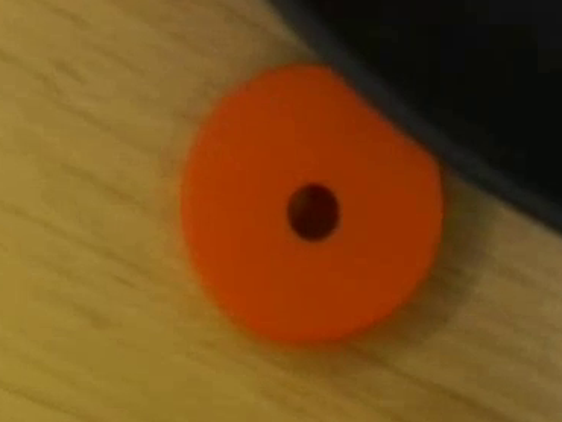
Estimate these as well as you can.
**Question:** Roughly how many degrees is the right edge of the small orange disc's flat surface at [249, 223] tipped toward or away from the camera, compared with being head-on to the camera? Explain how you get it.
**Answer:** Normal (right, down, forward): (-0.07, 0.02, -1.00)
Result: Toward the camera by 6 deg

